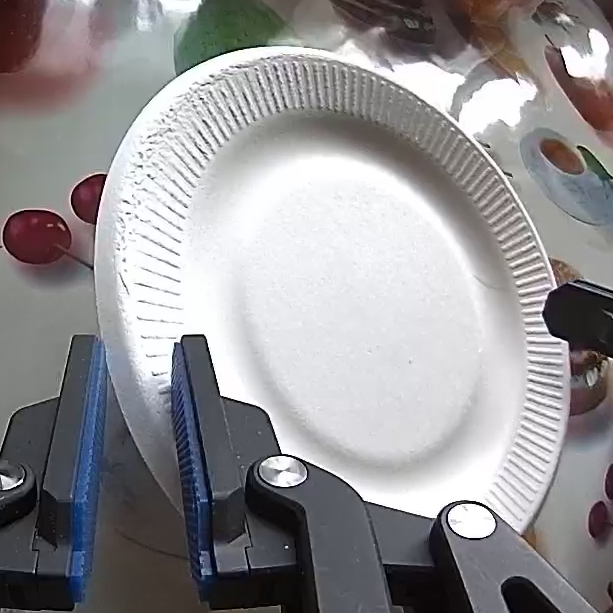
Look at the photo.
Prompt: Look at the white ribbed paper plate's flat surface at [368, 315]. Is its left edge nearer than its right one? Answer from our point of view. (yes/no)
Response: Yes.

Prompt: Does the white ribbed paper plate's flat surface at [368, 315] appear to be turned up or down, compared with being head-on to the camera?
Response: Up.

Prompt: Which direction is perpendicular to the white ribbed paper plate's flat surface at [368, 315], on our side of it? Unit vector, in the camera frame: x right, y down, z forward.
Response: x=0.52, y=-0.28, z=-0.81

